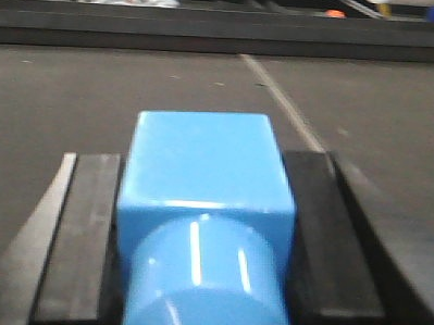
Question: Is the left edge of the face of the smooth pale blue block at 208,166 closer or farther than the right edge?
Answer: Closer

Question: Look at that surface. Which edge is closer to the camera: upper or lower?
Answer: The lower edge

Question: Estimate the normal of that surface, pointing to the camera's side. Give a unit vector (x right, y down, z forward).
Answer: (0.09, -0.83, -0.54)

